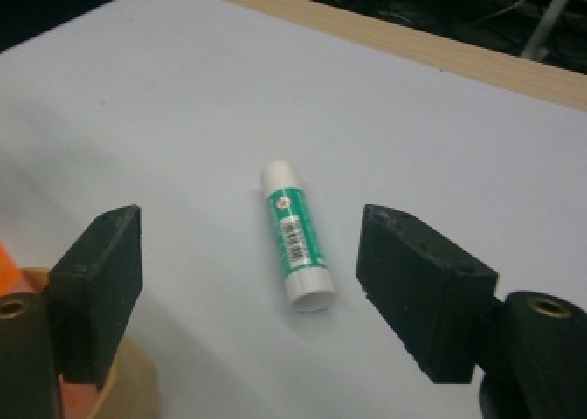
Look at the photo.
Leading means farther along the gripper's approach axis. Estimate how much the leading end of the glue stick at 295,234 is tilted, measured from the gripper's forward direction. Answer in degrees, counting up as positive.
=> 33
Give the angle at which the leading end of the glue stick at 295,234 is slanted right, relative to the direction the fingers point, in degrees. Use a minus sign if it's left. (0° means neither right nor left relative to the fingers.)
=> -6
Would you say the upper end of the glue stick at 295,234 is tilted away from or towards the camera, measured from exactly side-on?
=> away
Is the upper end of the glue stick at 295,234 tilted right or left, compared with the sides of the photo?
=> left
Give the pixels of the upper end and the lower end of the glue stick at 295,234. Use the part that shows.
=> 275,161 and 316,310
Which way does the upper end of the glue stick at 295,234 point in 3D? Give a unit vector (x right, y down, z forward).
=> (-0.22, -0.77, 0.60)
